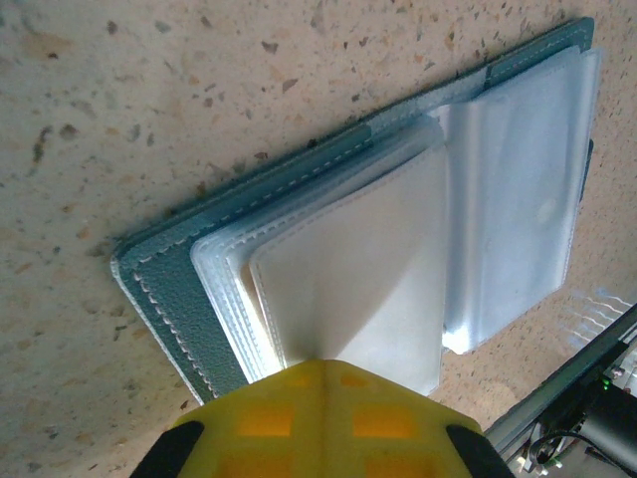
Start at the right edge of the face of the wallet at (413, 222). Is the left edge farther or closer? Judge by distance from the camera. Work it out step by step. Normal (right, down, forward): x=0.57, y=0.34, z=-0.75
Result: Closer
